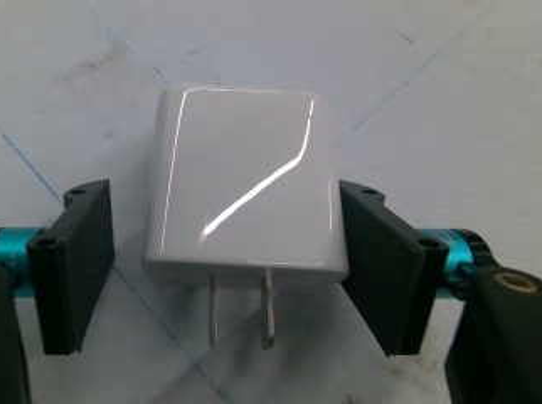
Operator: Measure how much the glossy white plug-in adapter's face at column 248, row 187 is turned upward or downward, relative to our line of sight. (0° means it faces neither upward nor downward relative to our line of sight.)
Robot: 21° up
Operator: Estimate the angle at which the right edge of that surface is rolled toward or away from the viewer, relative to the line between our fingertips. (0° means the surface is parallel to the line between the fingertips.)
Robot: 2° away
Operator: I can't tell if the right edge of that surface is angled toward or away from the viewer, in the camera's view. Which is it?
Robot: away
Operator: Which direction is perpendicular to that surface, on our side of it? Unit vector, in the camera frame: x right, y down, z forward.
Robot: (0.25, -0.32, -0.91)
